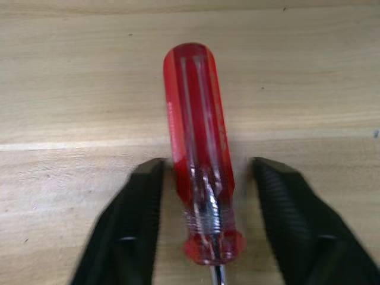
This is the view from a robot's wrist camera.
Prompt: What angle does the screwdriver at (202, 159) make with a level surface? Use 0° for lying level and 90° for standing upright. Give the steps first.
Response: Ends: lower (220, 284); upper (185, 43)
Axis, upper to lower (right, down, forward): [0.14, 0.98, -0.17]
Up: [-0.02, -0.17, -0.99]
Result: 0 degrees

